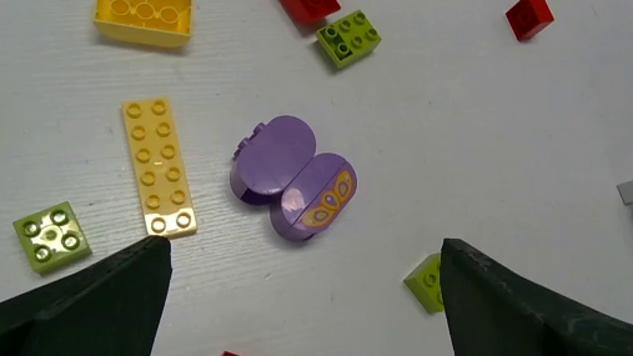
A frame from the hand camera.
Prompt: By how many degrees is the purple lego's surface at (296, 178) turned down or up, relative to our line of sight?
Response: 17 deg up

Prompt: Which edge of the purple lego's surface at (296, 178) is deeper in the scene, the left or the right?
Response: Right

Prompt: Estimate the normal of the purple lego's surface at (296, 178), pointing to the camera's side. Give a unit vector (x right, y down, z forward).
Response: (0.31, -0.28, -0.91)

